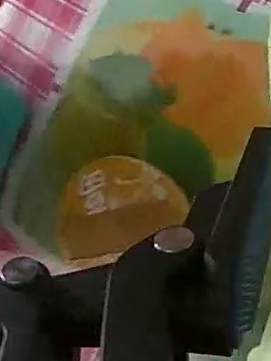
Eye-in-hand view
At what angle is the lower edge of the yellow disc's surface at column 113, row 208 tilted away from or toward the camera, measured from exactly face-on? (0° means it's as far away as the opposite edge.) toward by 4 degrees
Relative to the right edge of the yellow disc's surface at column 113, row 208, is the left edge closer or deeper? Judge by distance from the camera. deeper
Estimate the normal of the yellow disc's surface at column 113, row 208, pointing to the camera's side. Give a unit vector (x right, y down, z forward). (-0.54, -0.11, -0.84)
